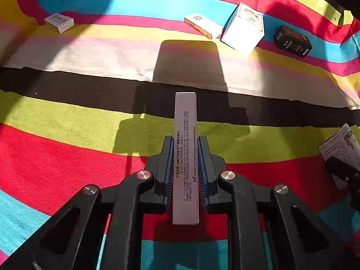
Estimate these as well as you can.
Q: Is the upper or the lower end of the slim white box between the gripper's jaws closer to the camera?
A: Lower
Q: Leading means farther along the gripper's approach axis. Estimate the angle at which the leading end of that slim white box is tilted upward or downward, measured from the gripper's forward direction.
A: 41 deg up
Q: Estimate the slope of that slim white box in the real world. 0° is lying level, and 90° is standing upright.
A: 8 deg
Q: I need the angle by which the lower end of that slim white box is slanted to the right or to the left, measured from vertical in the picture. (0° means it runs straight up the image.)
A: 0 deg
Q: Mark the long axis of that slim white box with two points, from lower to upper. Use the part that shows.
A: (185, 224) and (185, 92)
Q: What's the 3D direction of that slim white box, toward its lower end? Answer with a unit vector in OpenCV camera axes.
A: x=-0.01, y=0.93, z=-0.36
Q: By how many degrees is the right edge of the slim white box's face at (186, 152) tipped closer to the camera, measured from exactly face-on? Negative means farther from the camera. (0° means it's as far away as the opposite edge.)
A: 3
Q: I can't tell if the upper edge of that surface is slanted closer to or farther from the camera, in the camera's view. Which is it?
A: Farther
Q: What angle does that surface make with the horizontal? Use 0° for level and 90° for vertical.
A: 16 deg
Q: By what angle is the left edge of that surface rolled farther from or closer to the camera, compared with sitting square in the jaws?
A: 5 deg farther
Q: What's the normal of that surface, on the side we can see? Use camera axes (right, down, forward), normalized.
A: x=-0.08, y=-0.36, z=-0.93
